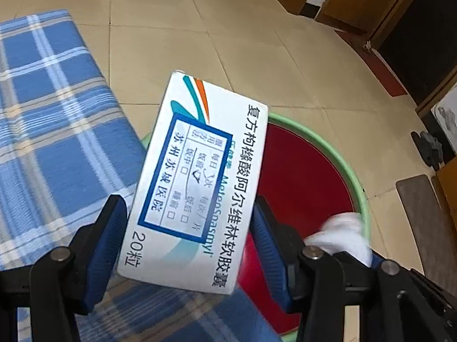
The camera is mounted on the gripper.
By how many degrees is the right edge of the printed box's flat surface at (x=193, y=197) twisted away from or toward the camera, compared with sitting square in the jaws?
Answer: away by 14°
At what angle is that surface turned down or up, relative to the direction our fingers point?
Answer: up by 31°
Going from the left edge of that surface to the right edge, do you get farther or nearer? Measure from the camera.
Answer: farther
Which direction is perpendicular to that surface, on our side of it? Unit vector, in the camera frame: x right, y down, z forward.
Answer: (0.38, -0.13, -0.92)
